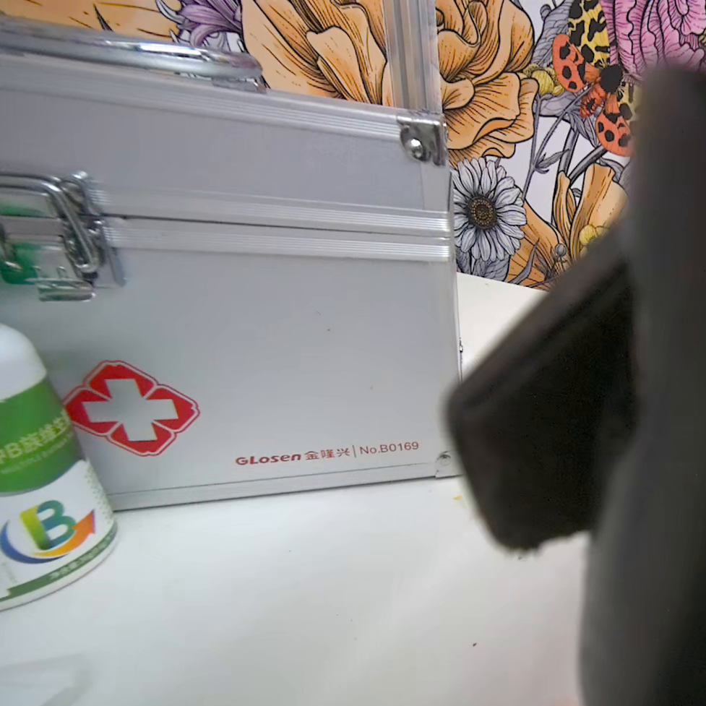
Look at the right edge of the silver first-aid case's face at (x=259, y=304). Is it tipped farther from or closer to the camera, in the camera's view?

closer

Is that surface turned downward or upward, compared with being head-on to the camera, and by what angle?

18° down

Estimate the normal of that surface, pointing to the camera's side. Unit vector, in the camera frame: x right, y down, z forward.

x=-0.15, y=0.37, z=-0.92

